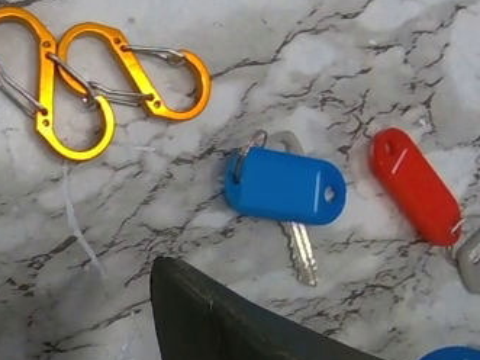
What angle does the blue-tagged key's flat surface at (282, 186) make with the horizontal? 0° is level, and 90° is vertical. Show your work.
Normal (right, down, forward): x=0.63, y=-0.02, z=-0.78
Up: x=0.58, y=-0.05, z=-0.81
Result: 4 deg.

